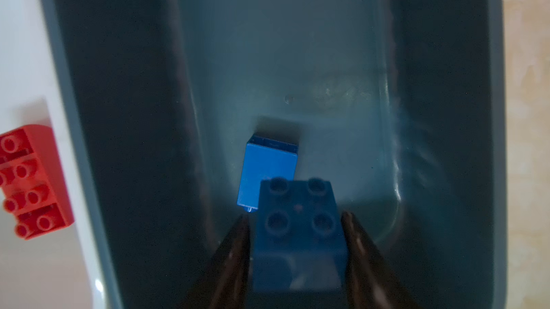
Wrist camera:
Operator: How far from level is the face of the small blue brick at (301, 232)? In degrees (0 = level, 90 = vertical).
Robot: 68 deg
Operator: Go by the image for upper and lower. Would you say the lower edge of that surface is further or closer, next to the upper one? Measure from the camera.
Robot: closer
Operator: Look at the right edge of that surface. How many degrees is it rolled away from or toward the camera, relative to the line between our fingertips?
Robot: away by 3 deg
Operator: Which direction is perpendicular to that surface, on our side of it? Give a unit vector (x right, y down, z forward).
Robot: (0.01, -0.74, -0.67)
